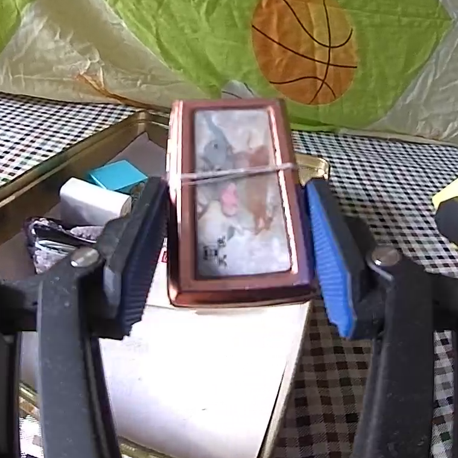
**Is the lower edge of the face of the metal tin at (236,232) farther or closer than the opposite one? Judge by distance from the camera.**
Closer

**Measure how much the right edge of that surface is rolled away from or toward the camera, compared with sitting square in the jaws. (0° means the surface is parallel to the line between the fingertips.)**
5 degrees away

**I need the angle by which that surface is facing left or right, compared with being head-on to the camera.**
6 degrees right

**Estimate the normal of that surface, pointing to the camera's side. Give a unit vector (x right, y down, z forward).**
[0.09, -0.22, -0.97]

